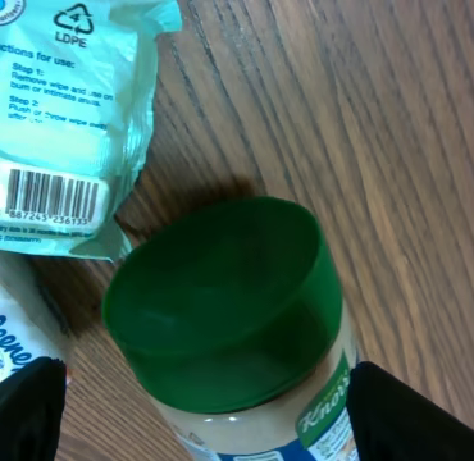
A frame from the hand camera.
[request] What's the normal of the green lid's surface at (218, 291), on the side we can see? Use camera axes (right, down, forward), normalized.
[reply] (-0.30, -0.71, -0.64)
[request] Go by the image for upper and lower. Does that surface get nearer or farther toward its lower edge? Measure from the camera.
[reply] Nearer
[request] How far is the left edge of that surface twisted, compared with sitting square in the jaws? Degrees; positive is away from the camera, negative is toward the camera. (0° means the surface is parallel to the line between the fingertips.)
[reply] 20
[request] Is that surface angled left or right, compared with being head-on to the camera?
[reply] Left
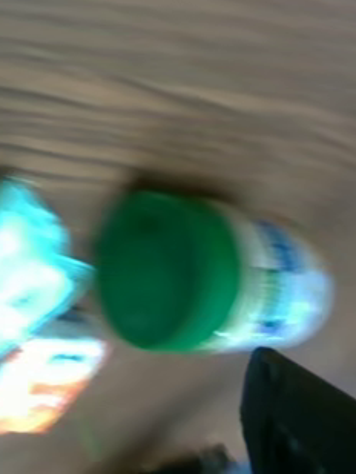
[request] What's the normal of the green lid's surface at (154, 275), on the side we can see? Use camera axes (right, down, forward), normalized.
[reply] (-0.61, 0.00, -0.79)
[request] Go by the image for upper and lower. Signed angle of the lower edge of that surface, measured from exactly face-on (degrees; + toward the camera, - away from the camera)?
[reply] -4
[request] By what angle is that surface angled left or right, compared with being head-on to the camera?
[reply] 40° left
